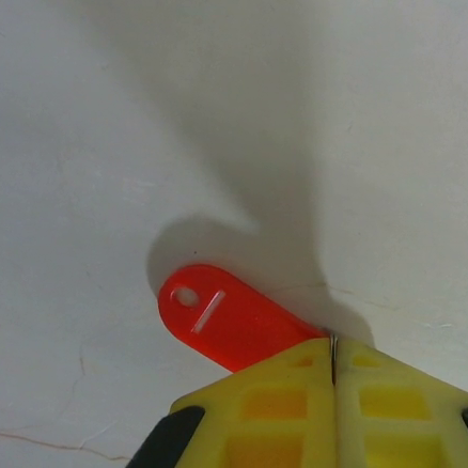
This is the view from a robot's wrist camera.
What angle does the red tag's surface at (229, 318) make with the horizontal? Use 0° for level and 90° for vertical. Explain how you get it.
Normal (right, down, forward): (-0.21, 0.35, -0.91)
Up: (-0.20, 0.39, -0.90)
Result: 2 degrees
